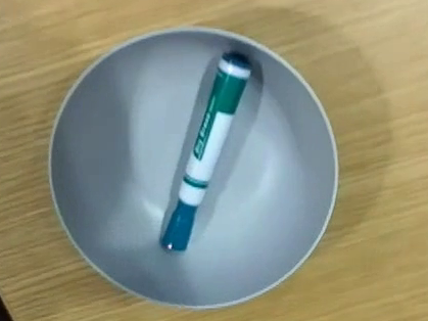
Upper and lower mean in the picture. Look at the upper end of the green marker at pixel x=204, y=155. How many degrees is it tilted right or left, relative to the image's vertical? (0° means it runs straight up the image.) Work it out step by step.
Ends: upper x=240, y=54; lower x=171, y=250
Result: Right by 19 deg.
